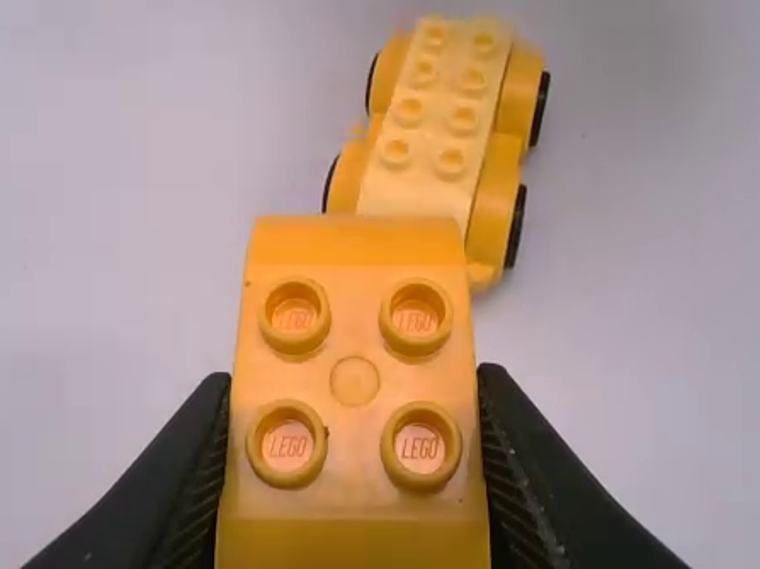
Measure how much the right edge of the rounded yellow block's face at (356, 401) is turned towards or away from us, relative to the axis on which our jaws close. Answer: 1 degree towards
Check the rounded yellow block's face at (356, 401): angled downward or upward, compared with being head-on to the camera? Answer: up
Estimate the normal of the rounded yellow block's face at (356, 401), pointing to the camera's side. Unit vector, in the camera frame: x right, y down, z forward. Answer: x=0.01, y=-0.39, z=-0.92
